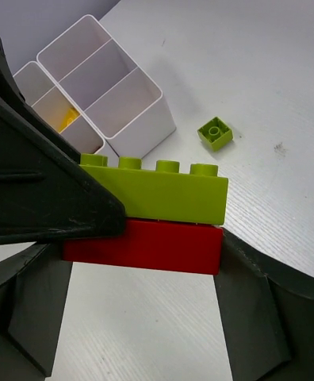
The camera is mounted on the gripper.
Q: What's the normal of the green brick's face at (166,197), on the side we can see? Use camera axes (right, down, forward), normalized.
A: (0.01, 0.08, -1.00)
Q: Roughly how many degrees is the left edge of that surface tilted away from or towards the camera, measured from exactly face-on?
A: towards the camera by 2°
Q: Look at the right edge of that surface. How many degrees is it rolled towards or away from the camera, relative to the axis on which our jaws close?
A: towards the camera by 1°
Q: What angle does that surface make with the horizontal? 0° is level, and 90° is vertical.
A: 37°
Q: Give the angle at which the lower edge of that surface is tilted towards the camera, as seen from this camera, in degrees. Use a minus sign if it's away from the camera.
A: -6
